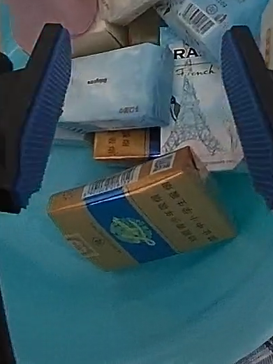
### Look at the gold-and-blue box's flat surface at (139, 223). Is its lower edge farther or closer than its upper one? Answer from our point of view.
farther

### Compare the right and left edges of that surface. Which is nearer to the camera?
right

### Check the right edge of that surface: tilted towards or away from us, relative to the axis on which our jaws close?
towards

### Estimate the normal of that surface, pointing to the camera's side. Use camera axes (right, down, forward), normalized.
(-0.23, 0.62, -0.75)

